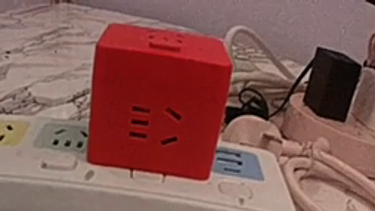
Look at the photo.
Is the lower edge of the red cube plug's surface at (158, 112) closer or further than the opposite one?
further

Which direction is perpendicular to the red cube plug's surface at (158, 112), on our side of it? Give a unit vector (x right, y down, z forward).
x=0.02, y=0.35, z=-0.94

